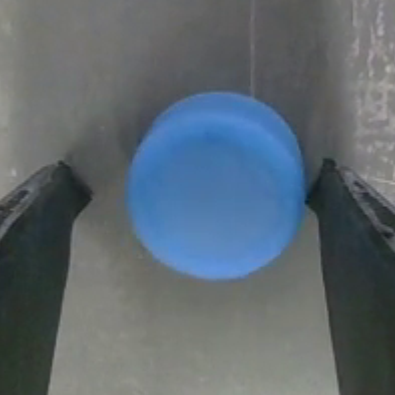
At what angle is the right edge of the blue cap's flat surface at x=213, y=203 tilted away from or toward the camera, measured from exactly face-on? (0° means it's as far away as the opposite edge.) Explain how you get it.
Normal (right, down, forward): (-0.05, 0.39, -0.92)
Result: Toward by 2 degrees

